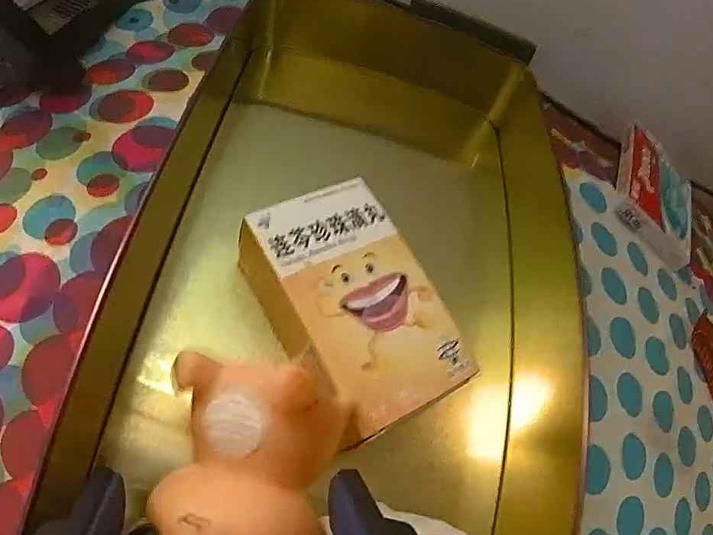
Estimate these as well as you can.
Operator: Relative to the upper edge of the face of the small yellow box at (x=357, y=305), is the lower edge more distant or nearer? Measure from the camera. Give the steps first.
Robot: Normal (right, down, forward): [0.29, -0.47, -0.83]
Result: nearer
